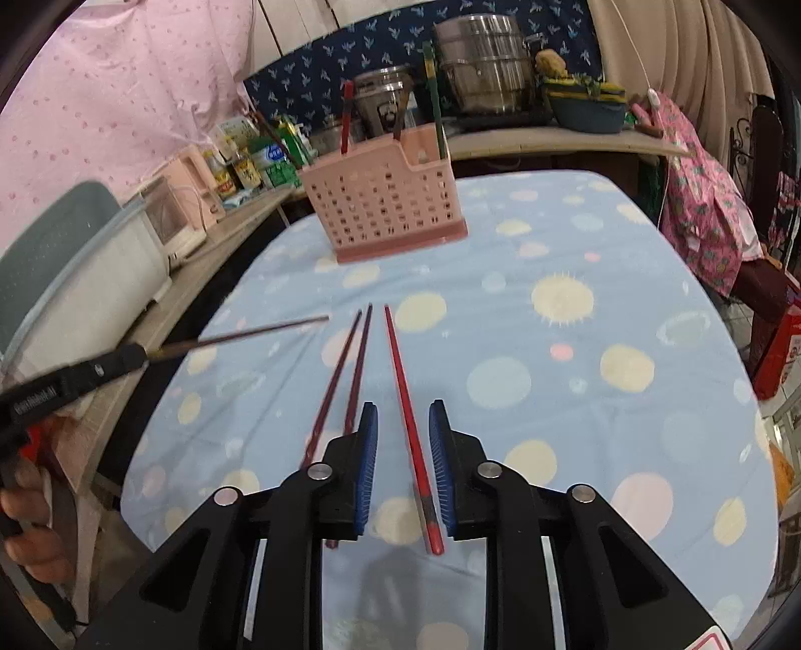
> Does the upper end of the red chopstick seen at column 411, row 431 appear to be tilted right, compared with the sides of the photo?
No.
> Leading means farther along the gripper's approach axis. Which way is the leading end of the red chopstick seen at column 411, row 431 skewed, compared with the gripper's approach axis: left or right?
Left.
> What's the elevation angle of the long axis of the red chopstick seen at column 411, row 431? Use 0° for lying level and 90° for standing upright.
1 degree.
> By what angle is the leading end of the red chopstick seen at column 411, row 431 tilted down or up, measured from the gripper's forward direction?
Up by 27 degrees.
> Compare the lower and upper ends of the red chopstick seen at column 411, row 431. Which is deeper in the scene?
The upper end.
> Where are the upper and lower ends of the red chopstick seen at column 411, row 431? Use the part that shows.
column 385, row 304 and column 438, row 555
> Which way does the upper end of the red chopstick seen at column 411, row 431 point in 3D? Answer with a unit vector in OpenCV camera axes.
[-0.15, -0.63, 0.76]
